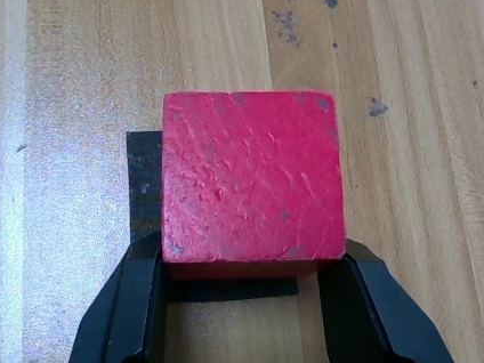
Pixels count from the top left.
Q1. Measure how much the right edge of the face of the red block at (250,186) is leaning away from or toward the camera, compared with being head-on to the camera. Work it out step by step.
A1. Normal (right, down, forward): [0.09, -0.31, -0.94]
Result: 7° away

